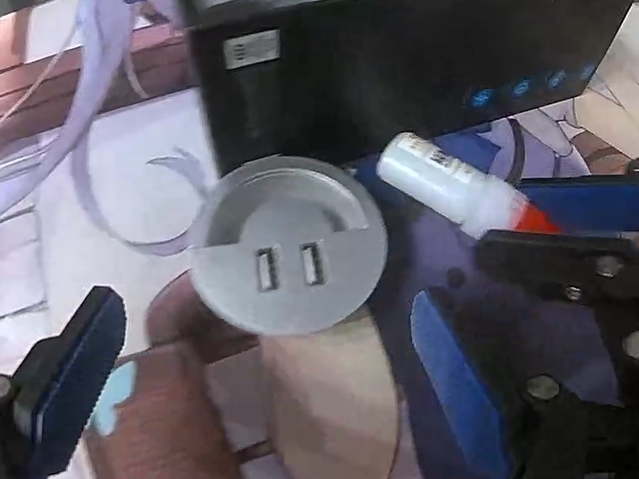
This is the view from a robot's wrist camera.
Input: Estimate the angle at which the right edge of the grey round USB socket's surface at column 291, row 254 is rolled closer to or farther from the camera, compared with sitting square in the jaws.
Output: 3° closer to the camera
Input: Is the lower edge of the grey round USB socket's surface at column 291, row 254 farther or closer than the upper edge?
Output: closer
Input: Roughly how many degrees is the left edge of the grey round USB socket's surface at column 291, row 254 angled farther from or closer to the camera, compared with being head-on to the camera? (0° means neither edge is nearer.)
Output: 1° closer to the camera
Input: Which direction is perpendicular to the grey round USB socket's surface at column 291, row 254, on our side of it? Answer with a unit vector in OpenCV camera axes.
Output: (0.06, -0.45, -0.89)
